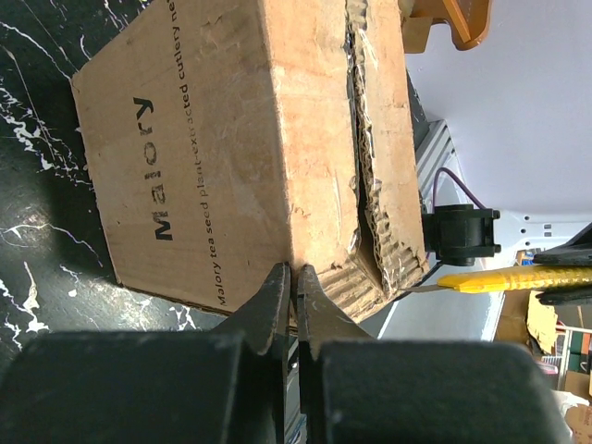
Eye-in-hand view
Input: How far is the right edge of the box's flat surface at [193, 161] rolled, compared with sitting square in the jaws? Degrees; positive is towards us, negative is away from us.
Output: 43
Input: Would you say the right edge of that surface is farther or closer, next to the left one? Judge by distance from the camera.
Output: Closer
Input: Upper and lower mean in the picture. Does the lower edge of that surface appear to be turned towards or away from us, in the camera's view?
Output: Away
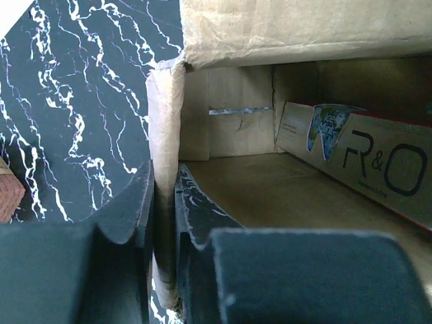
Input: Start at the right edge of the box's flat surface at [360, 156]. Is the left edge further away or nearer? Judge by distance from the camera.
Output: Further away
